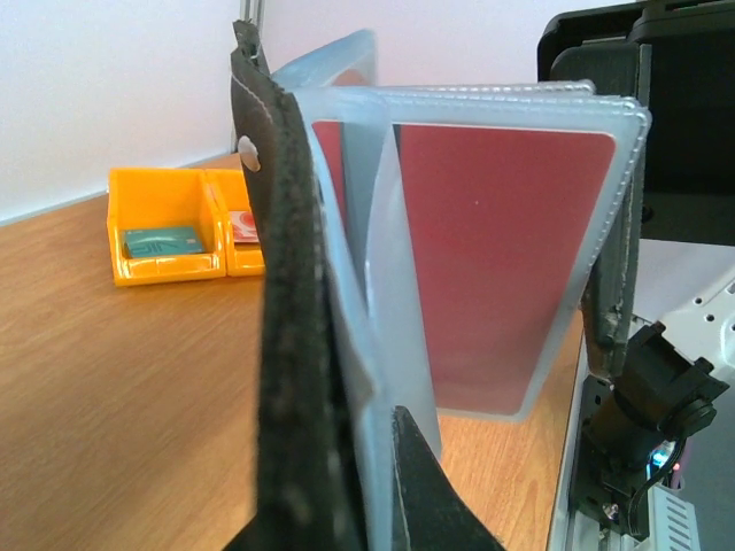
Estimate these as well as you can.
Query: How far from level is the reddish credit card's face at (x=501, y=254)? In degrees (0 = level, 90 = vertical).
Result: 81°
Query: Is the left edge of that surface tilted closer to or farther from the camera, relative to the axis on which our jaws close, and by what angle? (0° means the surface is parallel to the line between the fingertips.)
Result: 8° farther from the camera
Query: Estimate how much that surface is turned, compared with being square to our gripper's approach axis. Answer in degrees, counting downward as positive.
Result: 17
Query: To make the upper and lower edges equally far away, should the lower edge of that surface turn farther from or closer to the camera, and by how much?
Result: turn it 40° closer to the camera
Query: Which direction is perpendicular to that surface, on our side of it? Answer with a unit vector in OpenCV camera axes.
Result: [-0.14, 0.67, -0.73]
